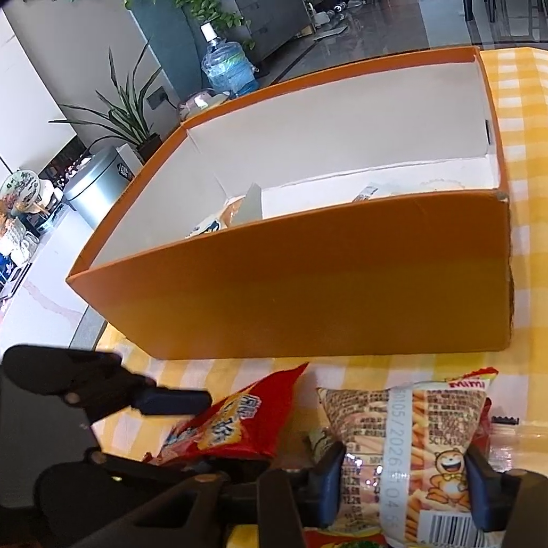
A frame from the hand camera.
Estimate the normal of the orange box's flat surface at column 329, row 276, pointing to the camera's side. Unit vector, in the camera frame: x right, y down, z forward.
[-0.28, 0.74, -0.61]
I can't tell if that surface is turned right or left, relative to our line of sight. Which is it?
Left.
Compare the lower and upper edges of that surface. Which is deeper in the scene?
Lower.
